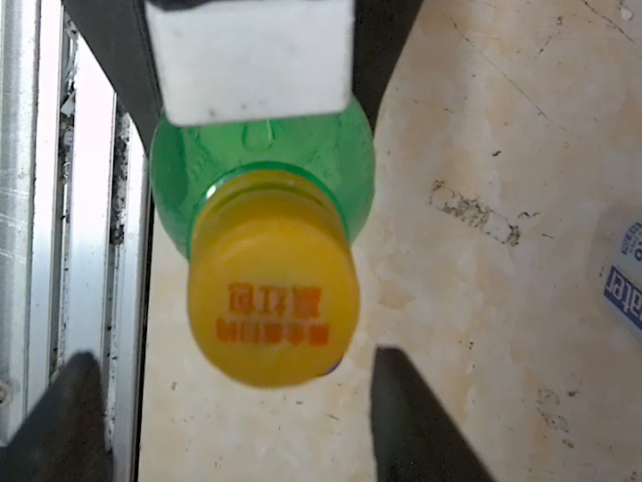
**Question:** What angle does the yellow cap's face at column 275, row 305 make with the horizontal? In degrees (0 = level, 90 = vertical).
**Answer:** 7°

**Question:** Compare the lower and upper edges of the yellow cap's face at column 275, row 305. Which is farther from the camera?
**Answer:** the lower edge

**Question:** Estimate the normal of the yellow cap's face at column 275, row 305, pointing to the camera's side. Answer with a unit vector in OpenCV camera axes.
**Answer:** x=0.07, y=0.49, z=-0.87

